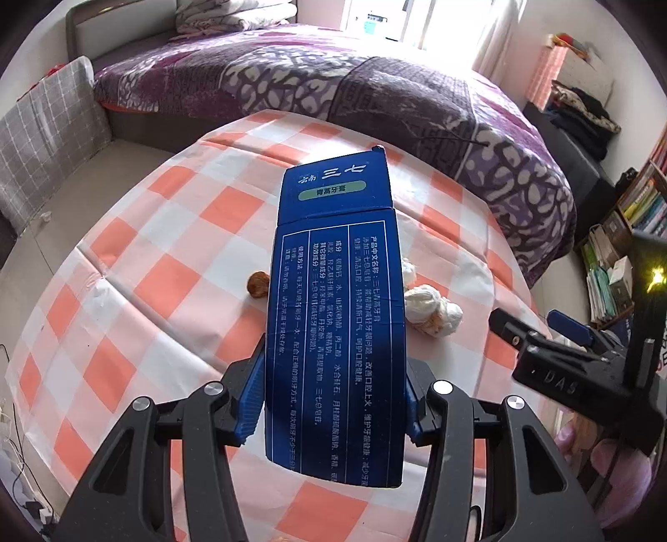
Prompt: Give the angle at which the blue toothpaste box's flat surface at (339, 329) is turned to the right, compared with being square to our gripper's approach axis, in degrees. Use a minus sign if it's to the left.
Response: -21

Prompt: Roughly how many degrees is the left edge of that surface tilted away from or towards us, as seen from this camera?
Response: 14° away

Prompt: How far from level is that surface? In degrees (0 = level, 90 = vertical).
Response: 27°

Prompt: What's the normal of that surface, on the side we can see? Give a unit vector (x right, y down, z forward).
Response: x=-0.27, y=-0.33, z=-0.90

